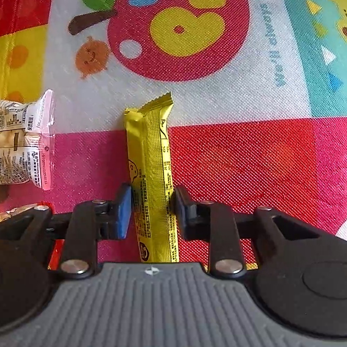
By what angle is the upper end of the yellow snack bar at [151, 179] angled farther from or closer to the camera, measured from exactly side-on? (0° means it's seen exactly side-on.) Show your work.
Ends: upper [142, 95]; lower [159, 263]
Axis, lower to upper (right, down, forward): (-0.11, -0.99, -0.03)
Result: closer to the camera by 3 deg
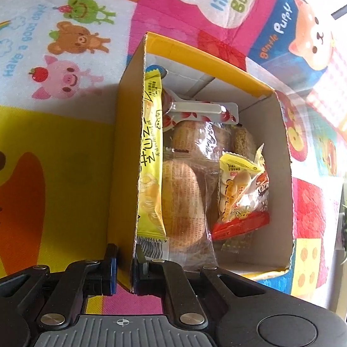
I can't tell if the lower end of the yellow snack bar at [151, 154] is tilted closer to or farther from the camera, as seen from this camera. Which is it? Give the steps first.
Ends: lower [147, 239]; upper [152, 69]
Axis, upper to lower (right, down, forward): (-0.01, 0.95, -0.31)
Result: closer to the camera
